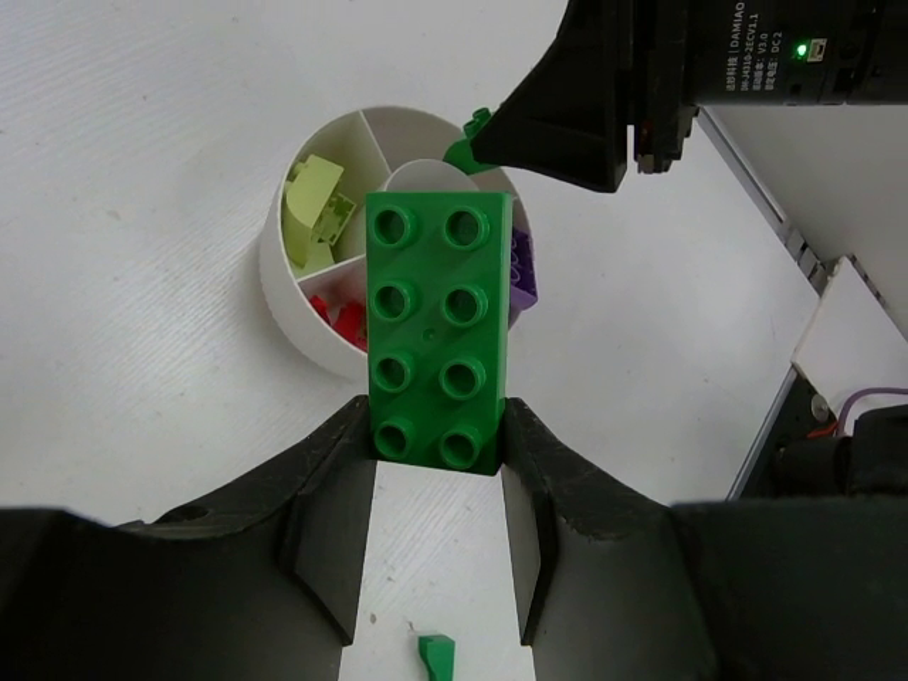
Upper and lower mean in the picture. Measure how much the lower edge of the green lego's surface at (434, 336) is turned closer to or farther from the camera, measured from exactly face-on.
8° farther from the camera

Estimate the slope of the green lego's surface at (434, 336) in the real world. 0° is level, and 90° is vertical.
43°

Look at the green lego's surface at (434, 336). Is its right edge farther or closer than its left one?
Closer

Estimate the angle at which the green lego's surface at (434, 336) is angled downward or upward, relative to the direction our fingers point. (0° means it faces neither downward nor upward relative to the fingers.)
42° upward

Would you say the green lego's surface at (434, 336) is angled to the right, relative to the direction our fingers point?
No

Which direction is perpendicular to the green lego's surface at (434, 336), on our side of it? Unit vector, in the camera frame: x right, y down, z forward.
[-0.19, 0.15, -0.97]

